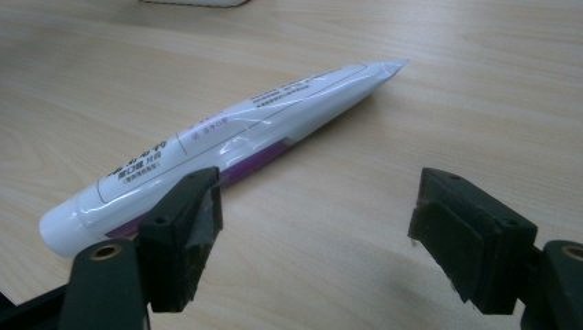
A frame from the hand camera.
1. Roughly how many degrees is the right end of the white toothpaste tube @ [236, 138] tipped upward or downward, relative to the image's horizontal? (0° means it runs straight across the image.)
26° up
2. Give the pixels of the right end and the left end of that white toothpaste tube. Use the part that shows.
[404, 57] and [39, 234]
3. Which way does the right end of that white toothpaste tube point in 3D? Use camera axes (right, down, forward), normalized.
x=0.89, y=-0.45, z=0.11
